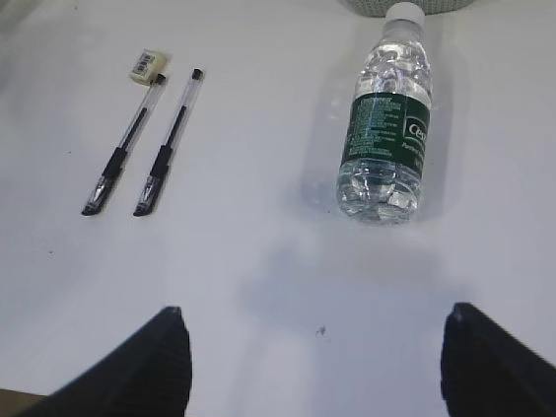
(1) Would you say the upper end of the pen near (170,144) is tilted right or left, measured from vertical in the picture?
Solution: Right.
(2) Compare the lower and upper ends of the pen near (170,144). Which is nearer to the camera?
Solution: The lower end.
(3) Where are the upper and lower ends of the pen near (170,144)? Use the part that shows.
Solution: (200,69) and (140,217)
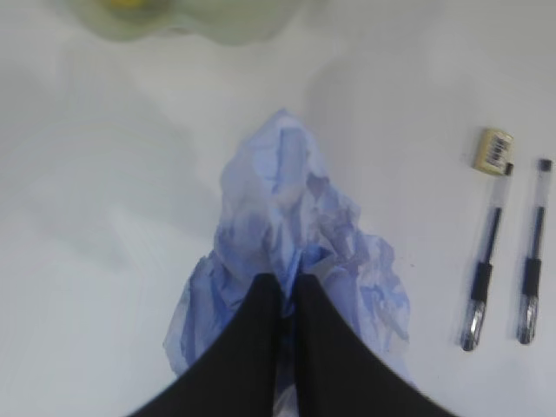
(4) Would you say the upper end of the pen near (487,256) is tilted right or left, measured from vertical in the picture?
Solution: Right.
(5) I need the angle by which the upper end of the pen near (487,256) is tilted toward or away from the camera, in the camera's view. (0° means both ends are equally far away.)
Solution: Away from the camera by 7°.
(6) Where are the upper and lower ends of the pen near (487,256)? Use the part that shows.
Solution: (506,163) and (467,351)
